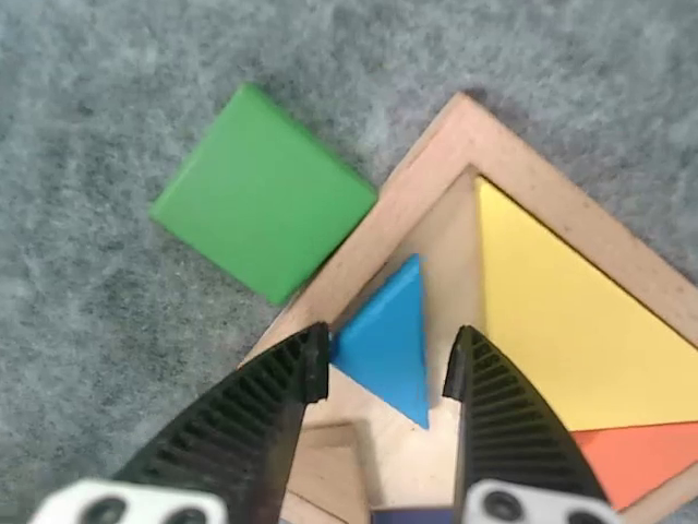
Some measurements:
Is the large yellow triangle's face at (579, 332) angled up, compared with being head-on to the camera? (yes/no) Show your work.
Normal (right, down, forward): [-0.04, 0.38, -0.92]
Result: no
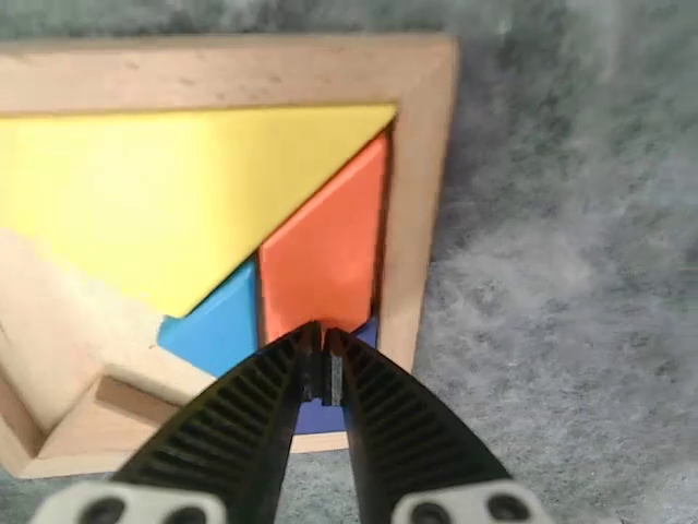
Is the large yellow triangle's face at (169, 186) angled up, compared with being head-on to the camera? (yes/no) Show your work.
Normal (right, down, forward): [0.10, 0.61, -0.79]
Result: no
